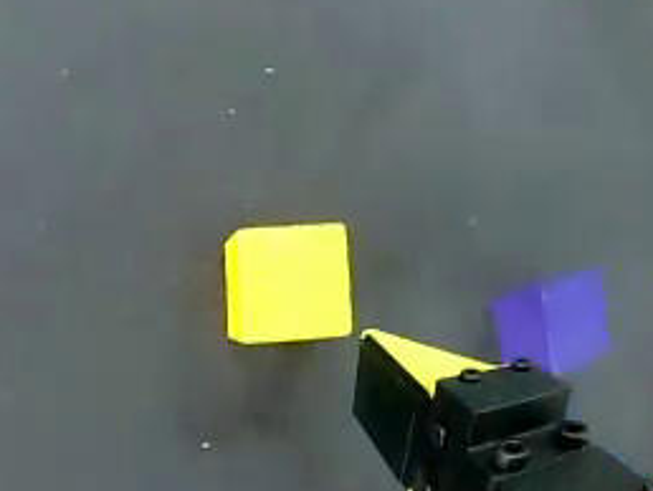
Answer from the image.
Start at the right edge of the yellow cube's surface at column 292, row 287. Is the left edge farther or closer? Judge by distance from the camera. closer
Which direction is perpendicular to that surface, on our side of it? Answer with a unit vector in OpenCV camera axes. x=0.29, y=-0.12, z=-0.95
